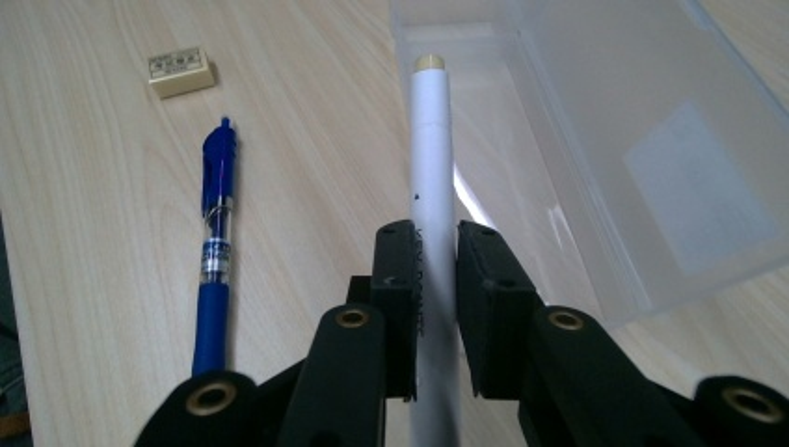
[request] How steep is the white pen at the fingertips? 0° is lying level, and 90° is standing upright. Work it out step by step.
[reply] Ends: upper column 428, row 55; lower column 442, row 446
Axis, lower to upper (right, down, forward): (0.00, -0.93, 0.36)
Up: (0.03, -0.48, -0.88)
Result: 8 degrees
